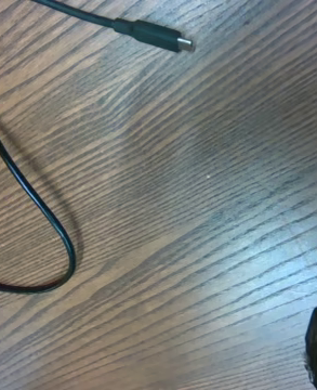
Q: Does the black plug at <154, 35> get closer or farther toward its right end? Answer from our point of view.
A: closer
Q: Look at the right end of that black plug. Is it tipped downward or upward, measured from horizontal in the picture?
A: downward
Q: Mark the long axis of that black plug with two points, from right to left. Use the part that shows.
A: <194, 47> and <113, 22>
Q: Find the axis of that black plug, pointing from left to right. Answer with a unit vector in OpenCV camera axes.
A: [0.93, 0.35, -0.08]
